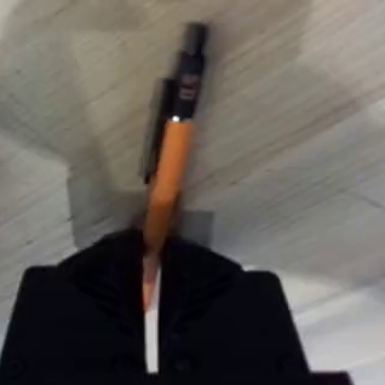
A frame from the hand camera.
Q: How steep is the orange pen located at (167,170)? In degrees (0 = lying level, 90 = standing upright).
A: 5°
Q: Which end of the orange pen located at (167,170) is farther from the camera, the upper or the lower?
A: the lower end
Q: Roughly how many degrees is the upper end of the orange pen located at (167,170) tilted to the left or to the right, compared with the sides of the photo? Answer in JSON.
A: {"direction": "right", "degrees": 11}
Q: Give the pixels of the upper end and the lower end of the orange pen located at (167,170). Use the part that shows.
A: (195,22) and (141,308)
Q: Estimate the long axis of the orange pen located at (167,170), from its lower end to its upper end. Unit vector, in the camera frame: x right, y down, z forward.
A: [0.19, -0.88, -0.43]
